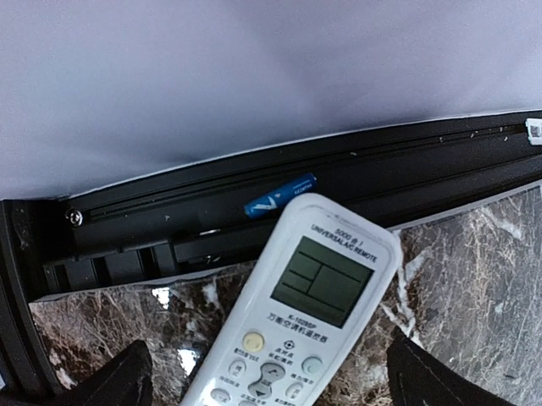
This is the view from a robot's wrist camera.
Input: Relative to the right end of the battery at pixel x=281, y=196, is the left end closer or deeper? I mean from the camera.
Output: closer
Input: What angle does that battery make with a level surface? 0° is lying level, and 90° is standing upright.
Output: 4°
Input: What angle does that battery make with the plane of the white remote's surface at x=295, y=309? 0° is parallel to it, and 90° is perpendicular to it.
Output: 4°
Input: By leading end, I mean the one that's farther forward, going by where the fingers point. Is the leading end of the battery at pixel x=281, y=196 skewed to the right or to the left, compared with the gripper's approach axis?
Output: to the right
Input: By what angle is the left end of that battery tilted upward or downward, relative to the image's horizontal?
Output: downward by 28°
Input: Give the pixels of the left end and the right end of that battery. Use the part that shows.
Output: x=246, y=214 and x=315, y=178
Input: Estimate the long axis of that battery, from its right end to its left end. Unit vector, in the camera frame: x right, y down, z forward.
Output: (-0.88, 0.46, -0.12)
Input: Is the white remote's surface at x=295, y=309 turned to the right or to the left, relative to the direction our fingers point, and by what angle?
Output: to the right by 2°
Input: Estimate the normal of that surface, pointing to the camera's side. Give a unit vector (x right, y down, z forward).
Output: (0.05, 0.00, -1.00)
